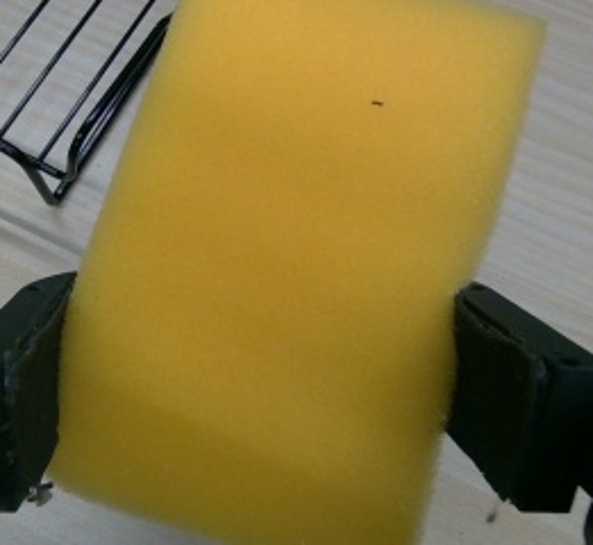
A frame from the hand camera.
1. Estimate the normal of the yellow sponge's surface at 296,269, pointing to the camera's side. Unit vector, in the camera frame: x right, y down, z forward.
[0.16, -0.10, -0.98]
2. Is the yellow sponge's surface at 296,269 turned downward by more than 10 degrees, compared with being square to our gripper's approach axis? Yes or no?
No
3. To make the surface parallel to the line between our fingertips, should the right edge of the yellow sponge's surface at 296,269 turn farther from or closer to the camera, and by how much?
Turn it 1 degree farther from the camera
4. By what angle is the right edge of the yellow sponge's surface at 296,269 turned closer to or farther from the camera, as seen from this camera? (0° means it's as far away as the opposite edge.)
9 degrees farther
